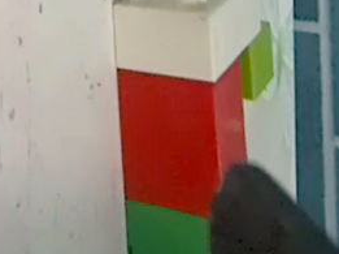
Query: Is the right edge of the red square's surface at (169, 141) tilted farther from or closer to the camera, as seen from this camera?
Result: Closer.
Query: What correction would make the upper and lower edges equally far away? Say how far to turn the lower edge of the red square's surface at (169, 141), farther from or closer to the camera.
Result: Turn it closer to the camera by 20°.
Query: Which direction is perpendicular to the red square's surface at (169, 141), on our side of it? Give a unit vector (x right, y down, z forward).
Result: (-0.24, 0.31, -0.92)
